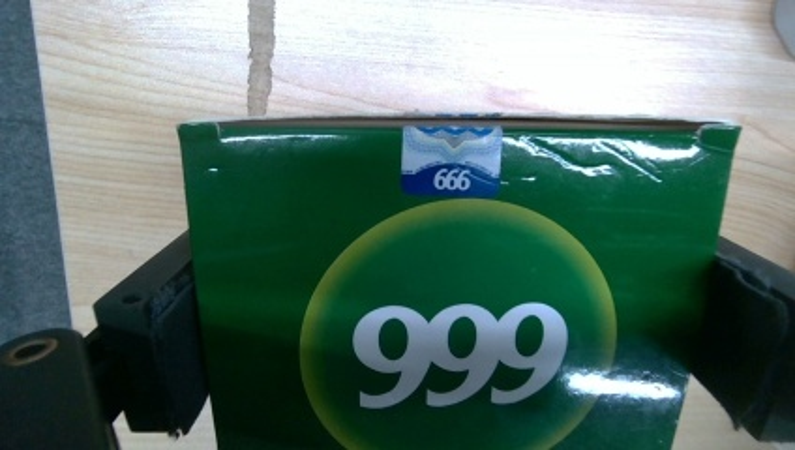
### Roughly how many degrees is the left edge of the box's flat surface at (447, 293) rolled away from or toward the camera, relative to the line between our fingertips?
toward by 2 degrees

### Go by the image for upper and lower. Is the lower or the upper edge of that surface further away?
lower

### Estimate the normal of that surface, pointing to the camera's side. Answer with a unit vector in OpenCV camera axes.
[0.04, 0.23, -0.97]

